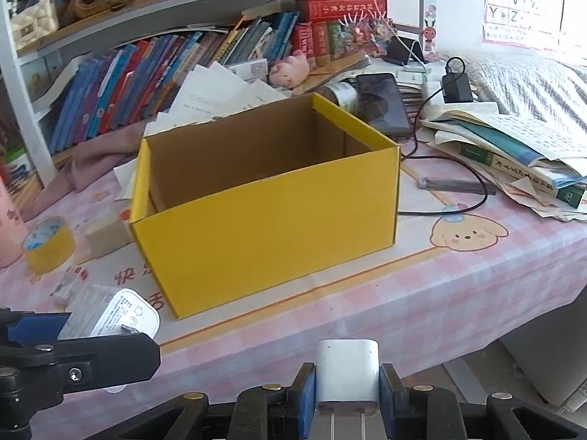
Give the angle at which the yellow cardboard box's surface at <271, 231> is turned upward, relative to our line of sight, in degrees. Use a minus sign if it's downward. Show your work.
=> Normal (right, down, forward): [0.32, 0.53, -0.78]
Result: -35
